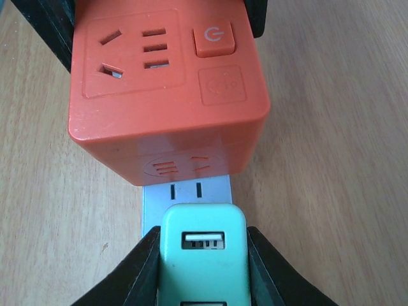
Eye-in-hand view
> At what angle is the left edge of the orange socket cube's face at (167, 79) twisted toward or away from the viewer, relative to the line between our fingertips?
3 degrees away from the viewer
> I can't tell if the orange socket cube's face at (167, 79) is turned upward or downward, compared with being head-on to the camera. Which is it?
upward
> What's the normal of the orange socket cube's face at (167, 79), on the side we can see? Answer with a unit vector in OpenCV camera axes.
(-0.05, -0.32, -0.94)
